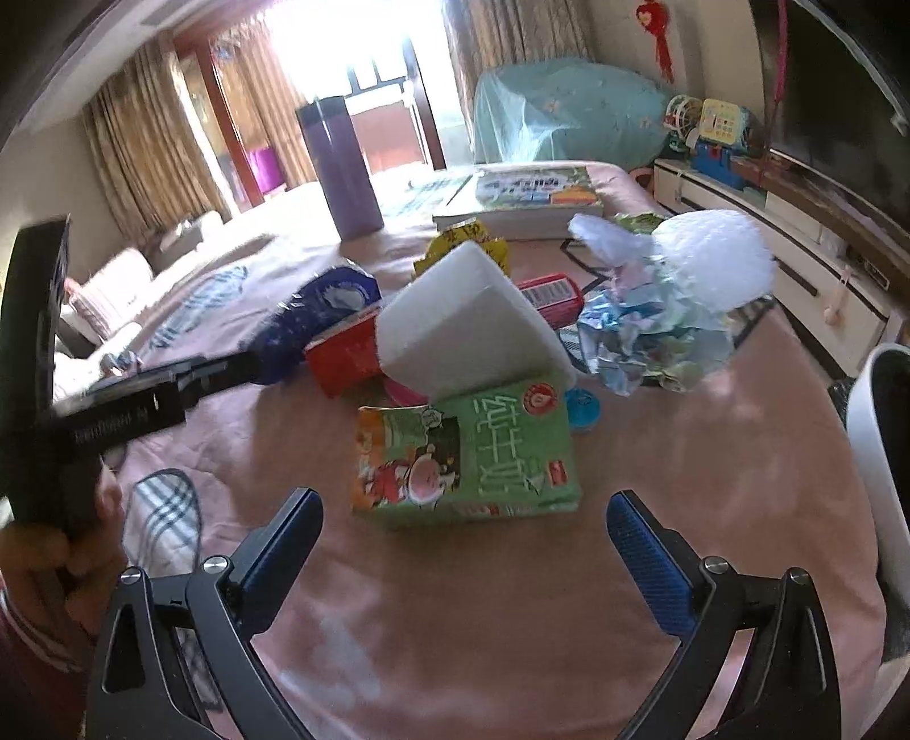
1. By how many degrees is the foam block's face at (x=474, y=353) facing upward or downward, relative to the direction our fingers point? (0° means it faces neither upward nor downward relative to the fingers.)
down by 34°
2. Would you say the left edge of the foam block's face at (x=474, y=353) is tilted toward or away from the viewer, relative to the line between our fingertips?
toward
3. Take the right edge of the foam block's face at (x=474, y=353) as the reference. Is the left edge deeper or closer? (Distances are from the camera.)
closer
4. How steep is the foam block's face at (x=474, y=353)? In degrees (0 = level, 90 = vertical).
87°
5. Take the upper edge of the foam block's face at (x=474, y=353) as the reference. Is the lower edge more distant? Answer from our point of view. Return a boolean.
true
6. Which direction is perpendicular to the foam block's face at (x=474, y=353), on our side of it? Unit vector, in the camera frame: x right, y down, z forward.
x=0.17, y=0.70, z=-0.69
